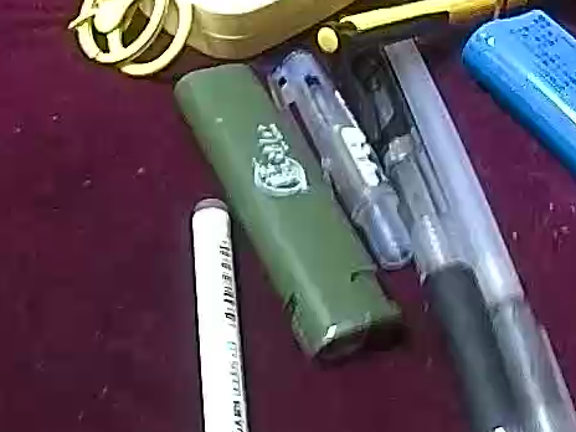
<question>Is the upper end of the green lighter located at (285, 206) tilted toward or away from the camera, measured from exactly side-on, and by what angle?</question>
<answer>35° away from the camera.</answer>
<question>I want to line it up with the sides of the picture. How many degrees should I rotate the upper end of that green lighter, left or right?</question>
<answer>Turn it 28° right.</answer>
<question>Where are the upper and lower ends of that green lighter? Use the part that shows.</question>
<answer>(206, 62) and (360, 353)</answer>
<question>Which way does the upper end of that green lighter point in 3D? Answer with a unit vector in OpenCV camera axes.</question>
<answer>[-0.39, -0.75, 0.53]</answer>
